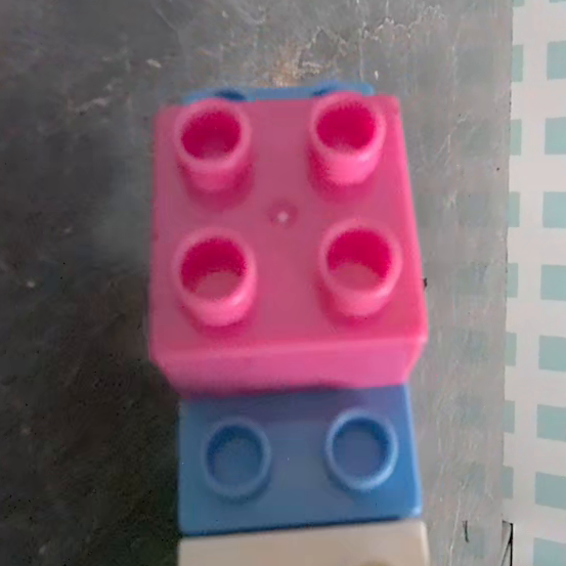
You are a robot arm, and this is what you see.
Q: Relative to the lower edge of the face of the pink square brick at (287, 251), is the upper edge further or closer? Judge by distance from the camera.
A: Further.
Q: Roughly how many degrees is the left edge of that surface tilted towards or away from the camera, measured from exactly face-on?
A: 0 deg.
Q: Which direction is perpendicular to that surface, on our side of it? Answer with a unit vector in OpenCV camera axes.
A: x=0.00, y=-0.38, z=-0.93
